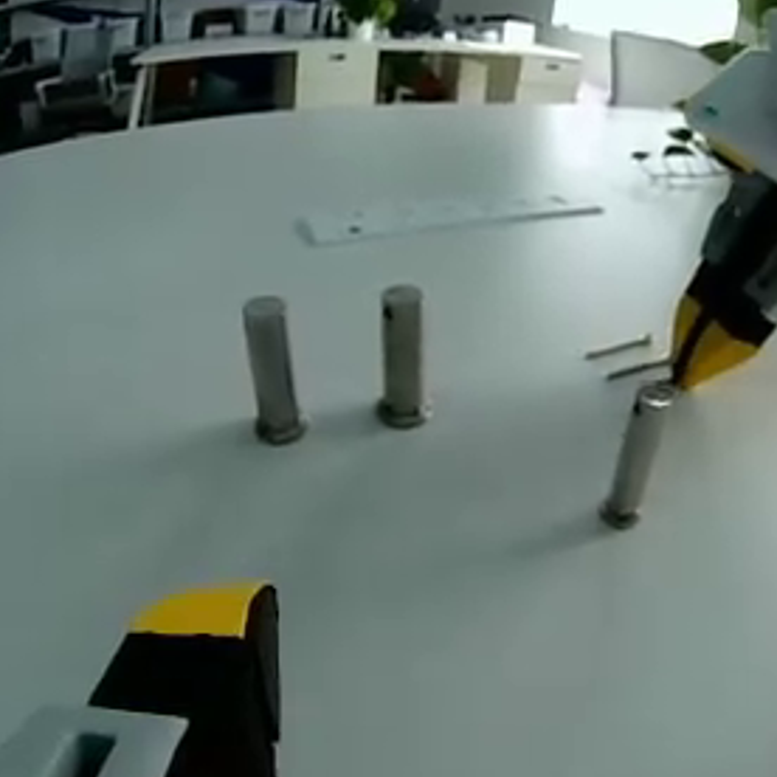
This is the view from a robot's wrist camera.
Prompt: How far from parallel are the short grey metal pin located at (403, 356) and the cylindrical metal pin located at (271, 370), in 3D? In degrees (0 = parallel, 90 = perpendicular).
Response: 1°

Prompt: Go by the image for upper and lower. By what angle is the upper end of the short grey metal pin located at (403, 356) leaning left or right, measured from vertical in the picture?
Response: Left by 1°

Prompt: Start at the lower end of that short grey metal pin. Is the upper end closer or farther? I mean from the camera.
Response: Closer

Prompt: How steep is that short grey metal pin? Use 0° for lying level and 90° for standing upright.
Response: 89°

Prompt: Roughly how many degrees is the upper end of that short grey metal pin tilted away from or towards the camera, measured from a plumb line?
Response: 0°

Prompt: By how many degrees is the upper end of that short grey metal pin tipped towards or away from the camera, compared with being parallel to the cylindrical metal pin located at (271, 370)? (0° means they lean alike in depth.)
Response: 0°

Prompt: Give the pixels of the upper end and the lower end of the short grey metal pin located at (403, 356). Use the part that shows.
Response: (402, 285) and (405, 426)

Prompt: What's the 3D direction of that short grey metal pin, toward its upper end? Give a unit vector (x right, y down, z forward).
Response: (-0.03, -0.81, -0.59)

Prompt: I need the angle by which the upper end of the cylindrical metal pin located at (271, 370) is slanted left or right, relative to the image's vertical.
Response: Left by 8°

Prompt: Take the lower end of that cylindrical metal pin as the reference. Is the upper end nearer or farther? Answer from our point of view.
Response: Nearer

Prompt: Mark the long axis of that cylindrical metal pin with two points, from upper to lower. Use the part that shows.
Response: (262, 296) and (283, 444)

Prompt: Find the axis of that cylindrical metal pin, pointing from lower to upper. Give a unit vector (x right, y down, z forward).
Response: (-0.02, -0.81, -0.58)

